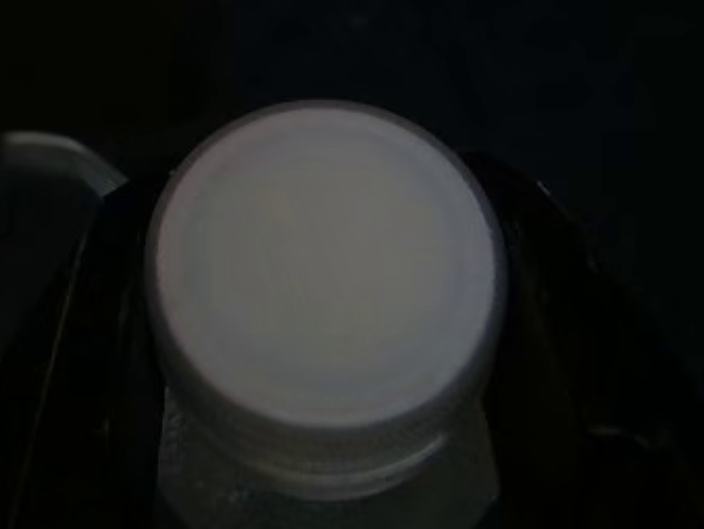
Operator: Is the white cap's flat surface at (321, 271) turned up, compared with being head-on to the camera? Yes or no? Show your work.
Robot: Normal (right, down, forward): [0.12, -0.34, -0.93]
Result: Yes.
